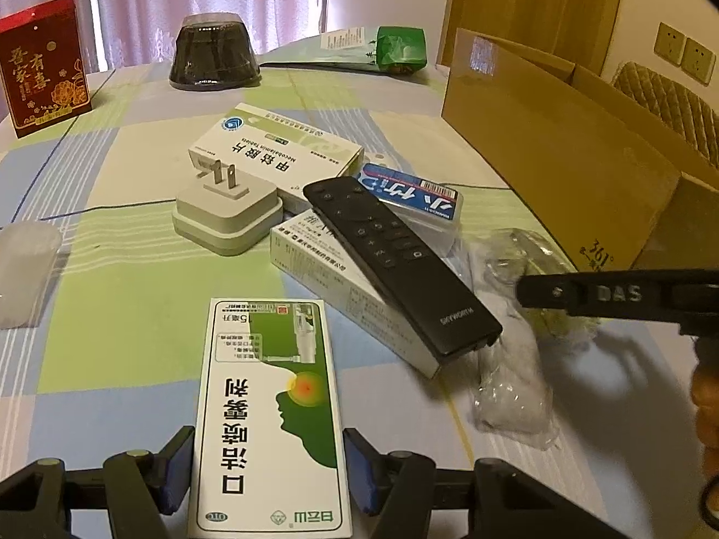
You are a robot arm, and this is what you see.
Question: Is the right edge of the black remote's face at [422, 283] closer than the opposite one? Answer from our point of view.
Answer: no

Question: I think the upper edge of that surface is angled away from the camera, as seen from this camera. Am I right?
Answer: yes

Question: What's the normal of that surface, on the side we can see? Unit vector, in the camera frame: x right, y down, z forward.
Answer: [0.08, -0.75, -0.65]

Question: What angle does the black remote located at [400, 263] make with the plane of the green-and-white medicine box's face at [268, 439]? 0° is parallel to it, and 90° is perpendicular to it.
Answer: 1 degree

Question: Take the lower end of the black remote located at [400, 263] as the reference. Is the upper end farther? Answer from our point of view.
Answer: yes

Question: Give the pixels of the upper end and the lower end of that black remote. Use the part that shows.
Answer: [315, 176] and [480, 355]

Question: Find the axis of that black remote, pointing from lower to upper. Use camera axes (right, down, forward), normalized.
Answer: [-0.49, -0.59, 0.64]

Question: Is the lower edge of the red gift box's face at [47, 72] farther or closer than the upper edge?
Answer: farther

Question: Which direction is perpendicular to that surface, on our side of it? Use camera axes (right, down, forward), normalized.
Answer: [0.66, 0.59, -0.46]

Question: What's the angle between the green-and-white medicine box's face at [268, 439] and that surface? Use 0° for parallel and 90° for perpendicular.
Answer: 87 degrees

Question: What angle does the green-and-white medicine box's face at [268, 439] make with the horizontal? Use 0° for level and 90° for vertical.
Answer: 4 degrees

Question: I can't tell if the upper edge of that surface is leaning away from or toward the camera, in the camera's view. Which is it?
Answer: away

